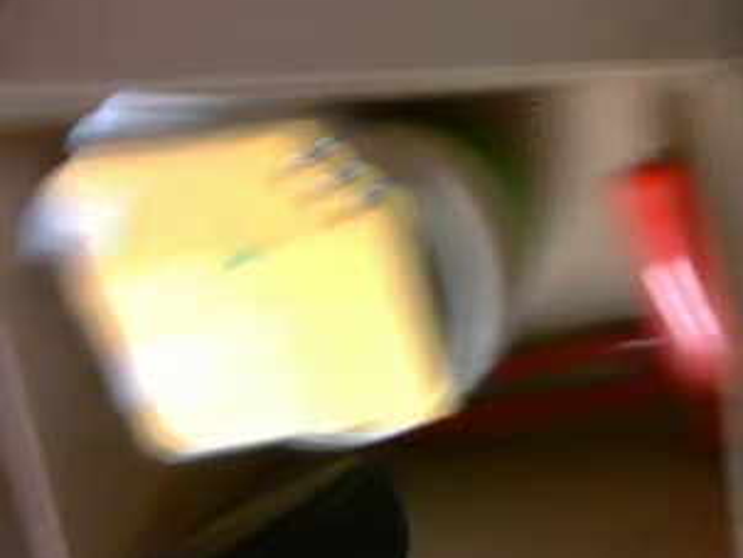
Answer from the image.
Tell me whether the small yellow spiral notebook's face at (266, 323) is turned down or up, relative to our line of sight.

Down.

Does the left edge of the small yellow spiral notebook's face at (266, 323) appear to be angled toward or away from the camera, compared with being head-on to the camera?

Away.

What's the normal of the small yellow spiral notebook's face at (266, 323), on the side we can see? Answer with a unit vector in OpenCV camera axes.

x=-0.45, y=0.21, z=-0.87

